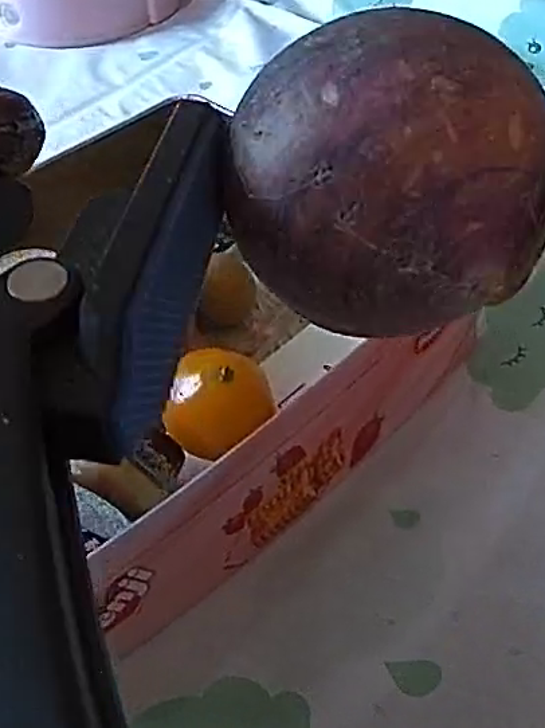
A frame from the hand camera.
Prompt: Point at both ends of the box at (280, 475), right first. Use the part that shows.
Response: (461, 310) and (86, 619)

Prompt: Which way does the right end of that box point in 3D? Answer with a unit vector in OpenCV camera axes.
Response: x=0.71, y=-0.58, z=0.40

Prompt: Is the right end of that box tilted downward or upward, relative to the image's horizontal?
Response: upward

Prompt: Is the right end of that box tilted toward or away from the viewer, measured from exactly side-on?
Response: away from the viewer

